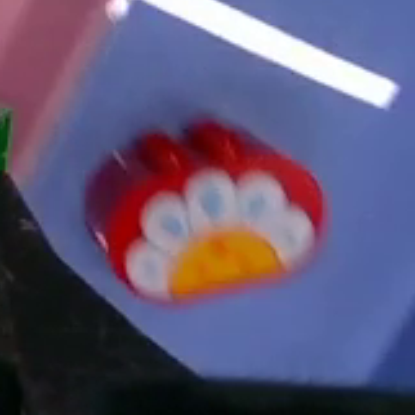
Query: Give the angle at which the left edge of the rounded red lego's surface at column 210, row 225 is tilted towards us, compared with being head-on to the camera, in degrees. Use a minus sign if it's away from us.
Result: 19
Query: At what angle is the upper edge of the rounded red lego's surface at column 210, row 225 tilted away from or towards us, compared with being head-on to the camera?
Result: towards us by 20 deg
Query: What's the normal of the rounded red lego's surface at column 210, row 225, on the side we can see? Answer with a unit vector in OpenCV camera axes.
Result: x=0.31, y=0.31, z=-0.90
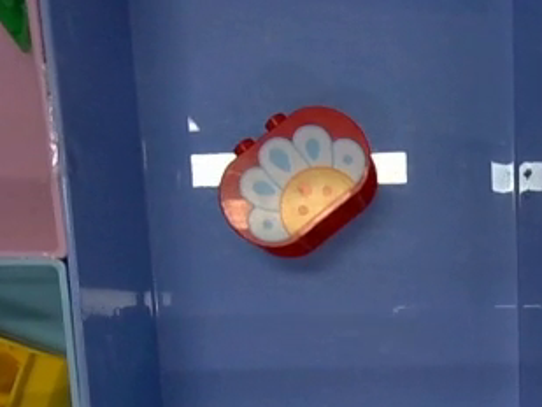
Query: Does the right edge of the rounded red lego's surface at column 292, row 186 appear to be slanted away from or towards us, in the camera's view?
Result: towards us
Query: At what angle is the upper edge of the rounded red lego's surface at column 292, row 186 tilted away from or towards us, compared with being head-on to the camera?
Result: away from us by 12 deg
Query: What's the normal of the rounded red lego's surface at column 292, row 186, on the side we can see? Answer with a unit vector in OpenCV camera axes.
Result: x=-0.20, y=-0.18, z=-0.96
